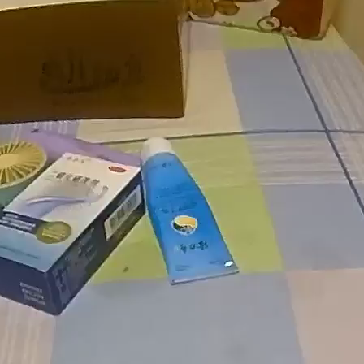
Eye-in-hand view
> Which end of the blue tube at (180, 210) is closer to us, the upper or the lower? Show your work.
Ends: upper (152, 138); lower (206, 283)
Axis, lower to upper (right, down, forward): (-0.27, -0.71, 0.65)
Result: Lower.
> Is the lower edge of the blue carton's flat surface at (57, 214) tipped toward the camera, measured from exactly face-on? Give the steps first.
Normal (right, down, forward): (-0.02, -0.82, -0.57)
Result: Yes.
